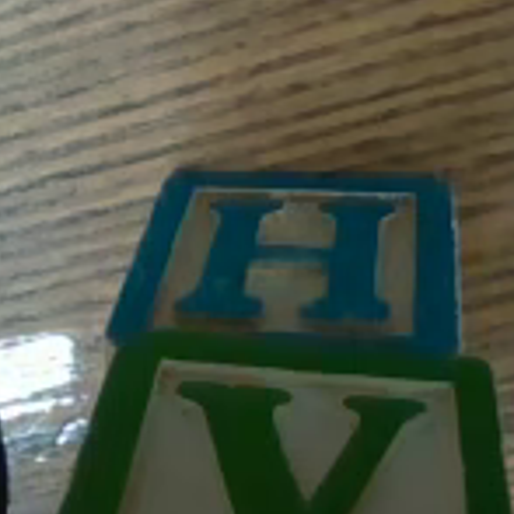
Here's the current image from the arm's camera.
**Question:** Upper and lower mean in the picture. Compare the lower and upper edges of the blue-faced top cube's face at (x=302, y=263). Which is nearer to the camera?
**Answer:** The lower edge.

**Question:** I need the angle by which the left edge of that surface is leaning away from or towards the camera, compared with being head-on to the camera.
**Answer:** 2 degrees away from the camera.

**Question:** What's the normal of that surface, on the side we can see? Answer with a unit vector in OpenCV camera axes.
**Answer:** (-0.03, -0.86, -0.51)

